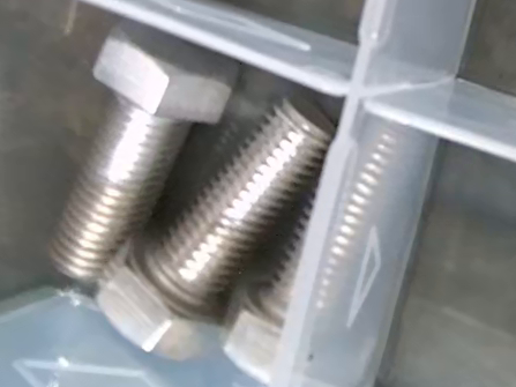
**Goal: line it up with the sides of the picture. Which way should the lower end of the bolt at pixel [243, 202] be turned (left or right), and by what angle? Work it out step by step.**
Ends: lower [160, 302]; upper [318, 111]
Result: turn it 40 degrees right

